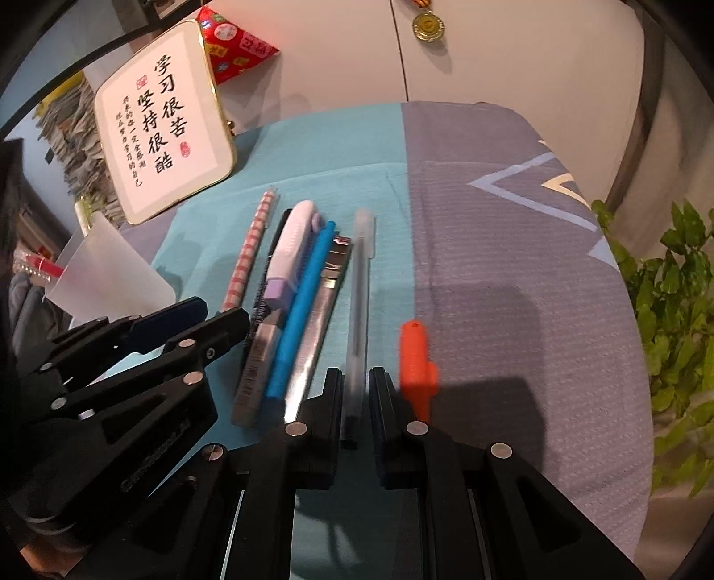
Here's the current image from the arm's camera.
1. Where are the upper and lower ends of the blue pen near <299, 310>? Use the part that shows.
<331, 220> and <272, 400>
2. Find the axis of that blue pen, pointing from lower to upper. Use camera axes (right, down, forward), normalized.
x=0.21, y=-0.85, z=0.48
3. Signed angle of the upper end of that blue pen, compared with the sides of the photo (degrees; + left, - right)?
-18
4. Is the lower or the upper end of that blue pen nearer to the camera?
Lower
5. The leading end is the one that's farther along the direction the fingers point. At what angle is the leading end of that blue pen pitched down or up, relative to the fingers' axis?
49° up
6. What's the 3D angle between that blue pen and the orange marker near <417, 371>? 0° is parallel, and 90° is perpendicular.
15°
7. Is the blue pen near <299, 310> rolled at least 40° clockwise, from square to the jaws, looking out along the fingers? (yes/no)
No
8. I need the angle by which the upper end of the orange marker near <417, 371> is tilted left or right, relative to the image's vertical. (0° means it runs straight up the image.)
7° left
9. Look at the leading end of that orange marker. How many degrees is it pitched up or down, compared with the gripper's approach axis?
47° up
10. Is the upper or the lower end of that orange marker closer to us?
Lower
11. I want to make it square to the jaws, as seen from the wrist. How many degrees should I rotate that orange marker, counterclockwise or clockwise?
Turn it 4° clockwise
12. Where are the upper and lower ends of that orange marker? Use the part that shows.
<409, 320> and <423, 422>
